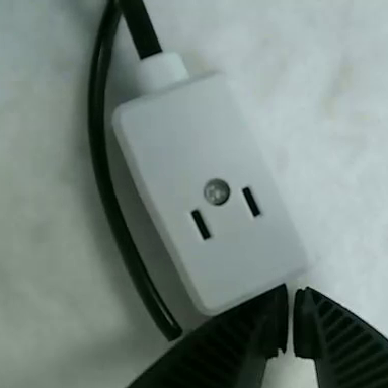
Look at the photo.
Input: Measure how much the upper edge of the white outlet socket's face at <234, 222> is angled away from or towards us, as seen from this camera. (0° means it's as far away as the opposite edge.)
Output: 3° away from us
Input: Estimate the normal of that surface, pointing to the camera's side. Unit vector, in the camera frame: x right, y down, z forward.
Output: (-0.02, -0.11, -0.99)
